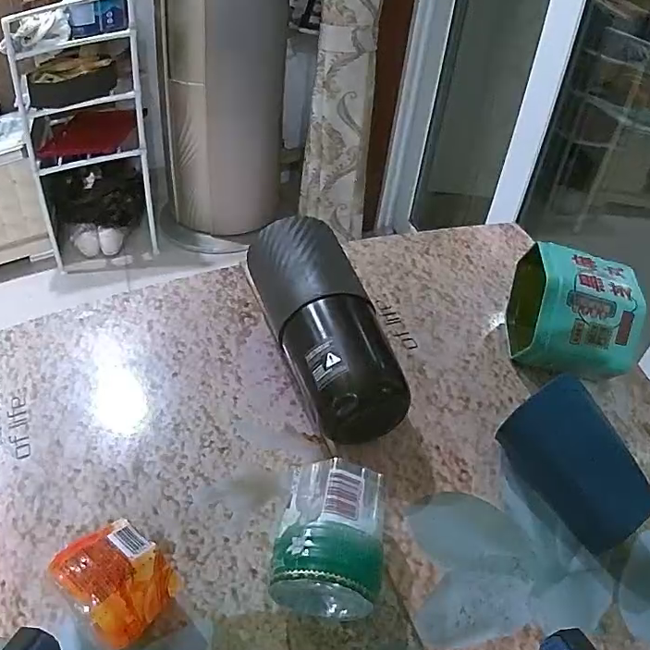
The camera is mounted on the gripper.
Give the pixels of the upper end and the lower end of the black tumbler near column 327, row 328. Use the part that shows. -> column 279, row 219 and column 374, row 439
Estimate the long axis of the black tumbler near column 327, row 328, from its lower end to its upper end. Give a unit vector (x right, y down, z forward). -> (-0.33, -0.77, 0.56)
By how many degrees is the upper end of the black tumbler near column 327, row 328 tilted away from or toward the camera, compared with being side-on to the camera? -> 35 deg away
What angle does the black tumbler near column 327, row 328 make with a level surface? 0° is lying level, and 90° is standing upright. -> 7 deg
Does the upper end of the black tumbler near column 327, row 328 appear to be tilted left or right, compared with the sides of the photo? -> left
